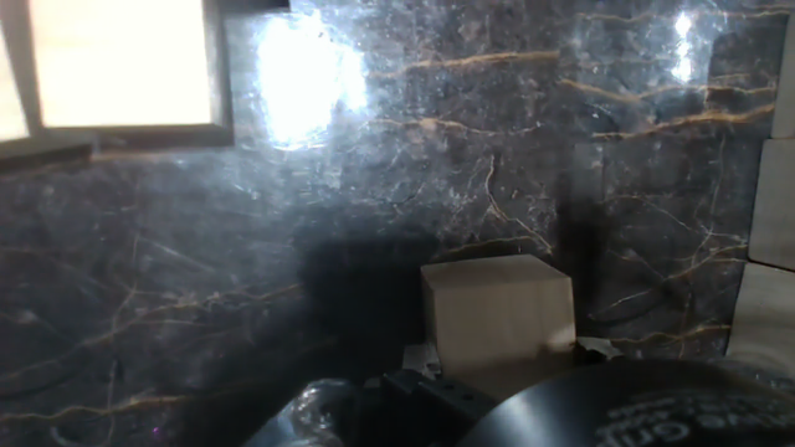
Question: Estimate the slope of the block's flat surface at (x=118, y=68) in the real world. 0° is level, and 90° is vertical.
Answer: 1°

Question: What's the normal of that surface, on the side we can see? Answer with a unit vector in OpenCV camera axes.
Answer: (0.16, 0.10, -0.98)

